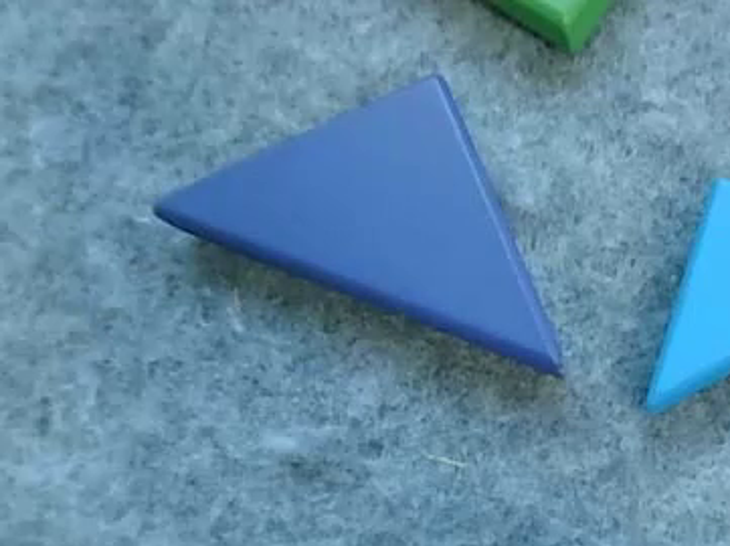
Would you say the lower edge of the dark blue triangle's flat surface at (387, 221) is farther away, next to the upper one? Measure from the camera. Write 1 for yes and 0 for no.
0
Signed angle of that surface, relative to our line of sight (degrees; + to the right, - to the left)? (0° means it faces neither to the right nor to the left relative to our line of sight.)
-19
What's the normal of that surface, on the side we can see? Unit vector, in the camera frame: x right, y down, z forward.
[-0.33, -0.31, -0.89]
